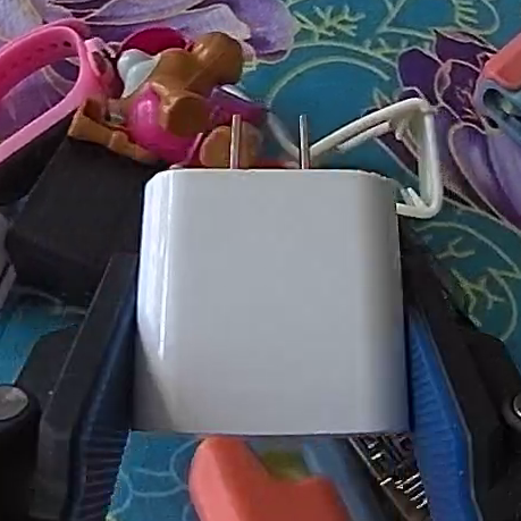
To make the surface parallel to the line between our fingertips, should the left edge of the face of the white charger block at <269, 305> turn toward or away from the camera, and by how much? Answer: 0 deg
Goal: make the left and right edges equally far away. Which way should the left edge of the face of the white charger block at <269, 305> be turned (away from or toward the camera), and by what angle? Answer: turn it 1 deg away from the camera
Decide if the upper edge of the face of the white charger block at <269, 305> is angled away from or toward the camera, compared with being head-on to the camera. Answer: away
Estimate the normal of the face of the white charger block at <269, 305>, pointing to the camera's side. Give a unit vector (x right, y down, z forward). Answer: x=0.01, y=-0.33, z=-0.94
